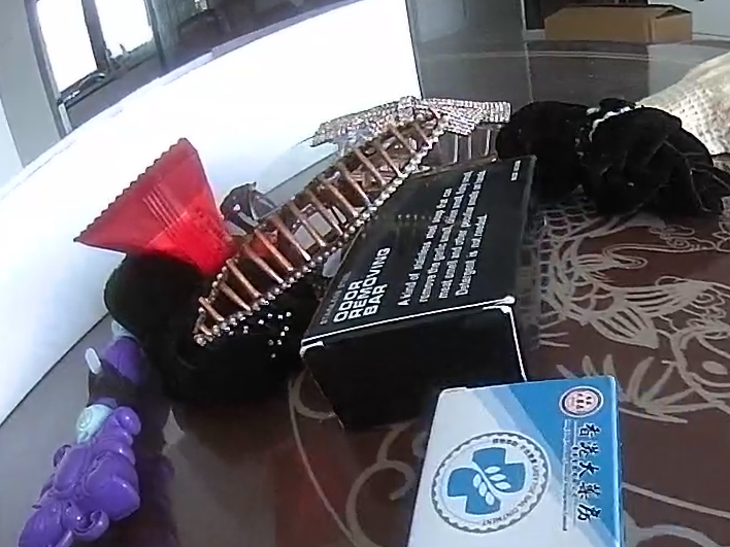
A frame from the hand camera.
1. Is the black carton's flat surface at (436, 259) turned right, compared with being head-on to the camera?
no
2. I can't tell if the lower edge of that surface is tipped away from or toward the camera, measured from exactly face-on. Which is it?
toward the camera
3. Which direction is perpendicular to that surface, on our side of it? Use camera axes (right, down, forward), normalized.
[-0.35, -0.83, -0.44]
